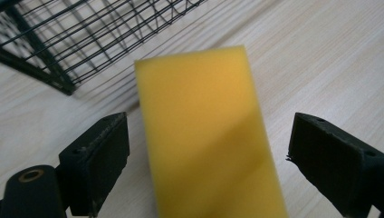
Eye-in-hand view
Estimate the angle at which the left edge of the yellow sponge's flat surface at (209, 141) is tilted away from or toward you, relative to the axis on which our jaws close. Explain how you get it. Normal (right, down, forward): [0.07, -0.17, -0.98]
Line between the fingertips: [1.00, 0.00, 0.00]
Result: Toward by 4 deg
